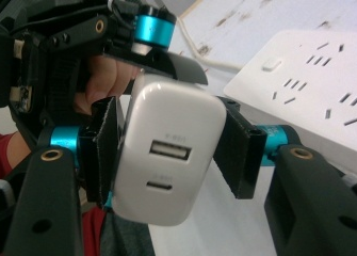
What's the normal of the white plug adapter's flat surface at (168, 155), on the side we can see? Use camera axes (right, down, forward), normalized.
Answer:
x=0.16, y=0.29, z=-0.94
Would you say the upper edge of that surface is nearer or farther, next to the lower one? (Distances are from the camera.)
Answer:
nearer
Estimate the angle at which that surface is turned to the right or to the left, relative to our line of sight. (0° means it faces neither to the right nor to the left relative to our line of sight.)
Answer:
7° to the right
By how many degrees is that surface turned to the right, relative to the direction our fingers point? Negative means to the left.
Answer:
1
